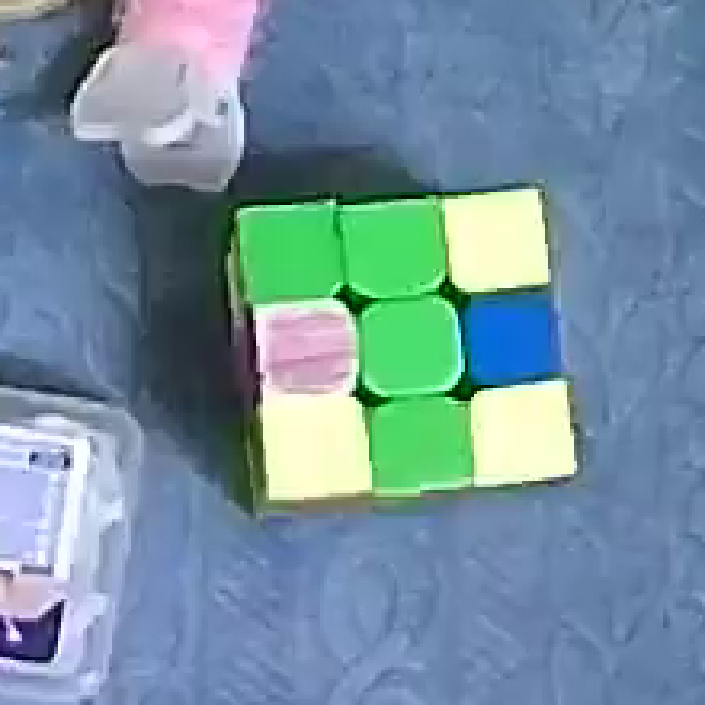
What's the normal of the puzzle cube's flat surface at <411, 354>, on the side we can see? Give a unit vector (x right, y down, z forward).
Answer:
(0.09, -0.05, -0.99)
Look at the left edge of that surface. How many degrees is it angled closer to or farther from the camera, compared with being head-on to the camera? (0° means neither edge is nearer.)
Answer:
Closer to the camera by 7 degrees.
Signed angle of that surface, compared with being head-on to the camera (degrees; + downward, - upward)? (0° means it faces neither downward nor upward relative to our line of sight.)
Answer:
-3
